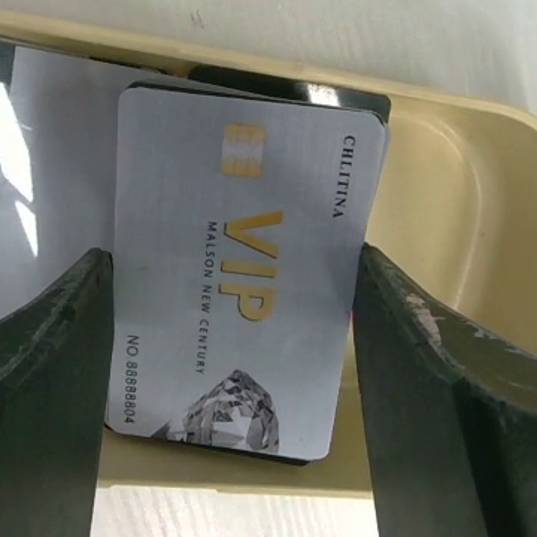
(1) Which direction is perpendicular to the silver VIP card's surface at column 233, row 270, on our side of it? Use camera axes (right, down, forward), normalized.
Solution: (-0.01, 0.41, -0.91)
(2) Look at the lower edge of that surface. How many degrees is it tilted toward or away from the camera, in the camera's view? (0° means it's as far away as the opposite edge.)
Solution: 25 degrees away
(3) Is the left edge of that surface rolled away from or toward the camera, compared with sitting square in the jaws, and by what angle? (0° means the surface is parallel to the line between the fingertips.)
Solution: 3 degrees away
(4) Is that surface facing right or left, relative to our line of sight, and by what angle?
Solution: 4 degrees left
